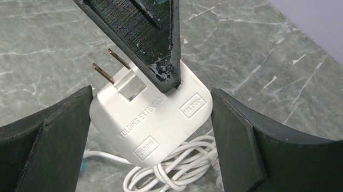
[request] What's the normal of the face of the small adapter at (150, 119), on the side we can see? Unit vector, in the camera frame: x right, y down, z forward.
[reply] [0.04, 0.08, -1.00]
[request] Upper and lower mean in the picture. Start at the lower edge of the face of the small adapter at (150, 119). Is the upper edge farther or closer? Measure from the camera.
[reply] Closer
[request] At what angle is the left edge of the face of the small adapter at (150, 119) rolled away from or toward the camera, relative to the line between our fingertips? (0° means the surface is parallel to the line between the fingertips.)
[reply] Toward by 1°
